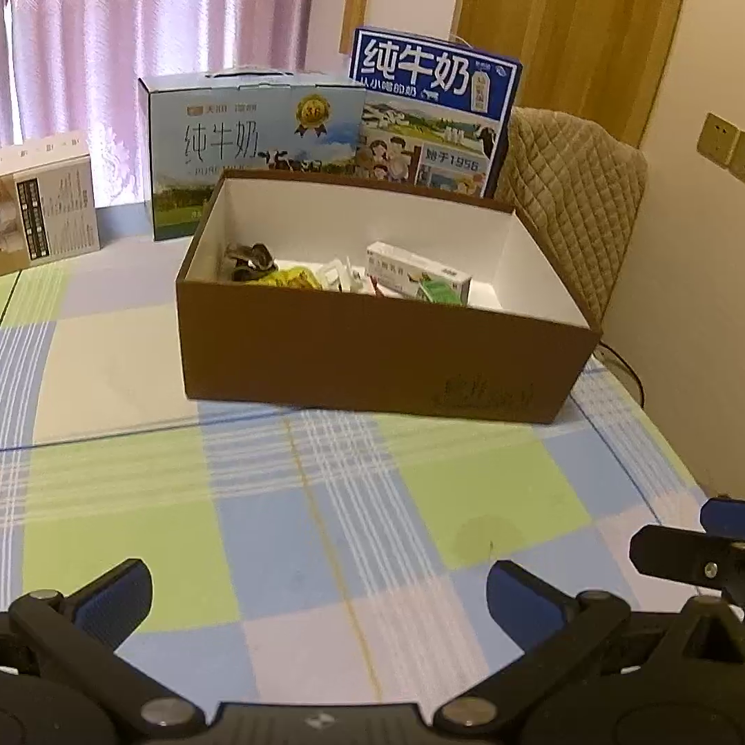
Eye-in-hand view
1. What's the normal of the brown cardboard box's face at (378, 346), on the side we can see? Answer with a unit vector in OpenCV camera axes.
x=0.07, y=0.67, z=-0.74
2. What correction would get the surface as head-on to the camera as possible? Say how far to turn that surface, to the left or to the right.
Turn it 6° to the left
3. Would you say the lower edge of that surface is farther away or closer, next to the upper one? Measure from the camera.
Farther away
